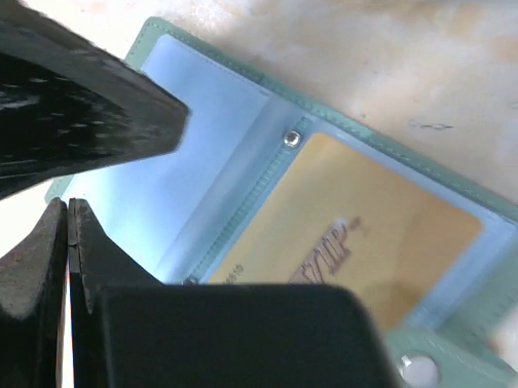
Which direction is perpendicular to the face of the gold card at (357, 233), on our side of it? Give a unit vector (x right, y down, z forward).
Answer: (-0.21, 0.00, -0.98)
